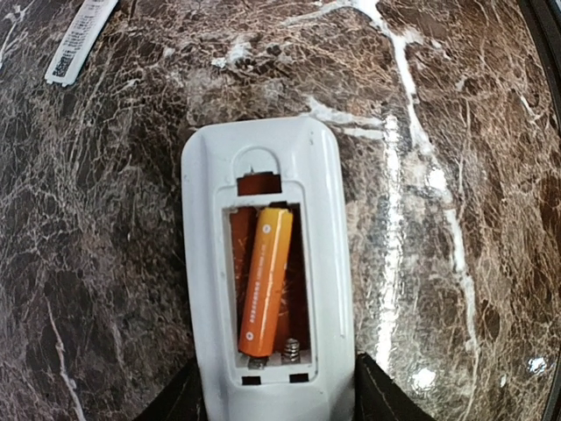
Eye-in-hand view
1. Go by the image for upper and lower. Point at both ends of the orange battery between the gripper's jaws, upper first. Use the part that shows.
(x=278, y=208) and (x=255, y=357)
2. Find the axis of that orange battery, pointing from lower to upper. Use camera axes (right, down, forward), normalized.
[0.15, -0.98, 0.13]
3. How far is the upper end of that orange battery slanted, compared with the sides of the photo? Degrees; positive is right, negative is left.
9
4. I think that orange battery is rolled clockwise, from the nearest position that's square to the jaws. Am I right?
yes
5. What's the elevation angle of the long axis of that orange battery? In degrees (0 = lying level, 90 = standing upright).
0°
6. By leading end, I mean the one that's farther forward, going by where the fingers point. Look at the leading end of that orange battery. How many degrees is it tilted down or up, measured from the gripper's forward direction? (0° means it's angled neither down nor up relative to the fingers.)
59° up
